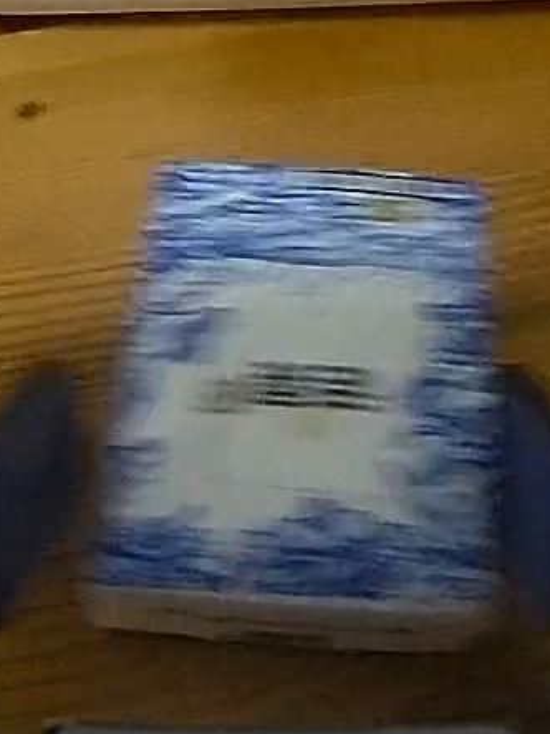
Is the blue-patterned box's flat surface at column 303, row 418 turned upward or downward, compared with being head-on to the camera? Up.
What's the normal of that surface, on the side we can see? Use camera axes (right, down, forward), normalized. x=-0.01, y=-0.43, z=-0.90
